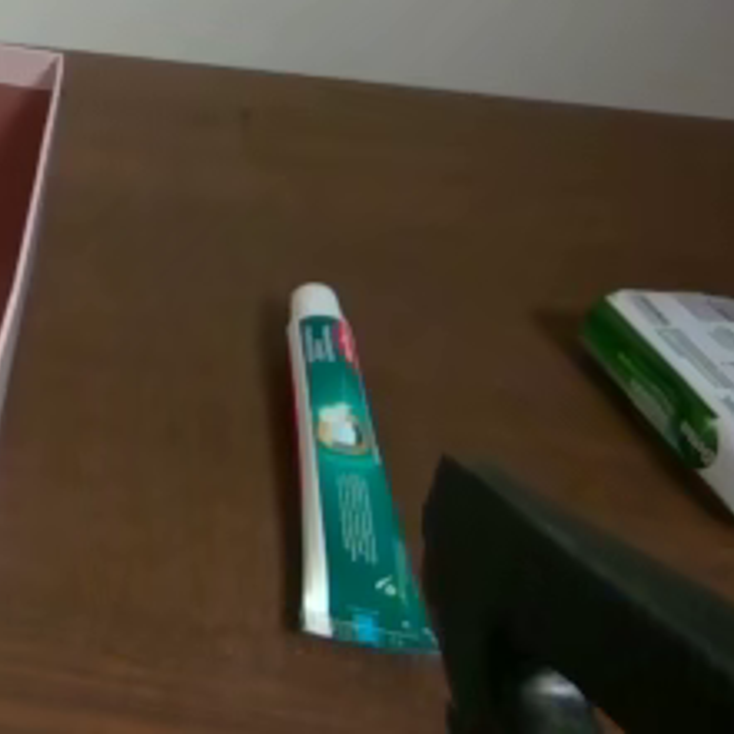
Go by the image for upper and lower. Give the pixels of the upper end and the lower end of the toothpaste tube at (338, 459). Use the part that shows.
(314, 285) and (364, 649)
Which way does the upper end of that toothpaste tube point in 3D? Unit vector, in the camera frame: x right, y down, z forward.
(-0.09, -0.70, 0.71)
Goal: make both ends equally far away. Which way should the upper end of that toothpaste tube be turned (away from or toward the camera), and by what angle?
Turn it toward the camera by 42 degrees
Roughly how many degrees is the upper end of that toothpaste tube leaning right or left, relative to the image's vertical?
Left by 8 degrees
